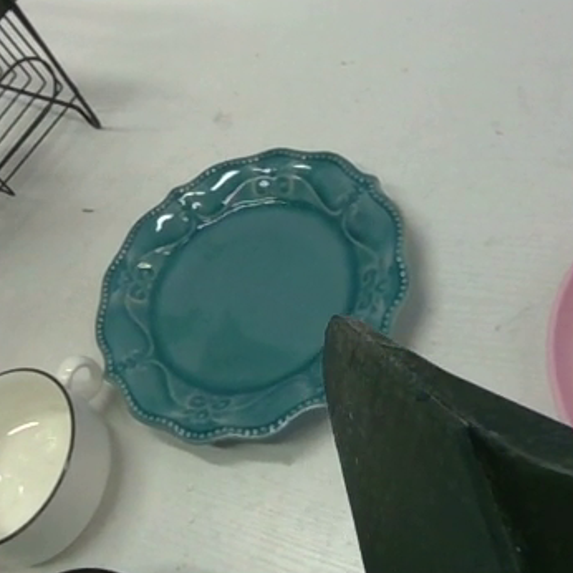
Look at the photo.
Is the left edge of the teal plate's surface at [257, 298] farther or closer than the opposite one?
farther
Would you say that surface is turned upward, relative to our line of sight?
yep
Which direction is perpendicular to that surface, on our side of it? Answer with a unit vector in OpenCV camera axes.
[-0.31, -0.50, -0.81]
